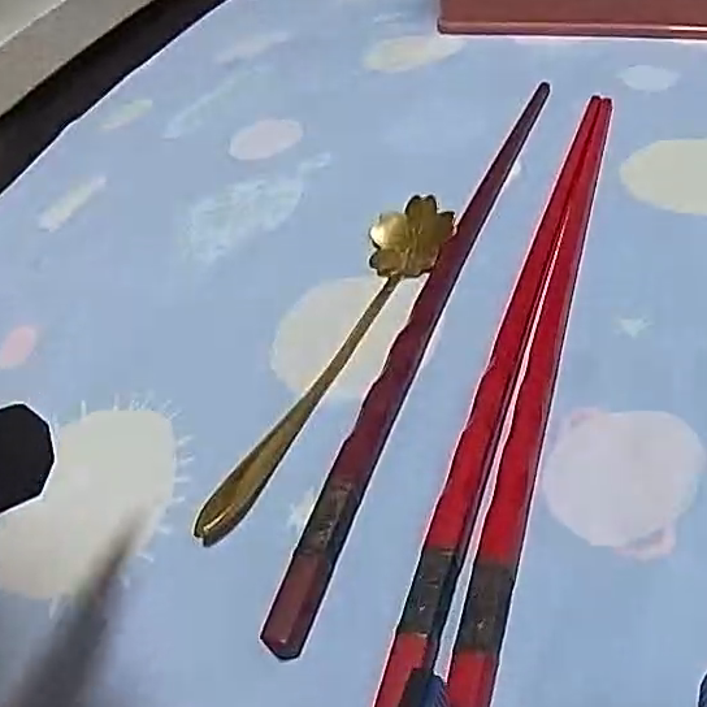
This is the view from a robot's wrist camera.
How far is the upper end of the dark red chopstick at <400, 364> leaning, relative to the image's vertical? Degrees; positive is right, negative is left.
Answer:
25
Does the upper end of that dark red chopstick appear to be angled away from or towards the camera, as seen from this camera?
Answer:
away
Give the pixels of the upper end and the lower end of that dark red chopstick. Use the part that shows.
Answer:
<547, 82> and <274, 655>
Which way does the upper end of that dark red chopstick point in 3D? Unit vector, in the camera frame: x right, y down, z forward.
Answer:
(0.36, -0.68, 0.64)
